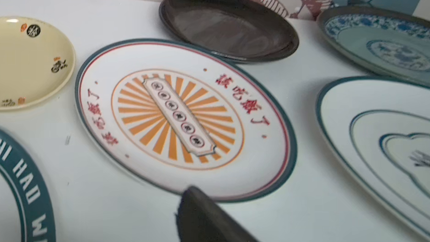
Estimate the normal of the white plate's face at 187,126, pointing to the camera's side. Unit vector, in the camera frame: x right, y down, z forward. [0.31, -0.68, -0.67]
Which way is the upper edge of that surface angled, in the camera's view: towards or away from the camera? Away from the camera.
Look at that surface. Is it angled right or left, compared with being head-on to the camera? Right.
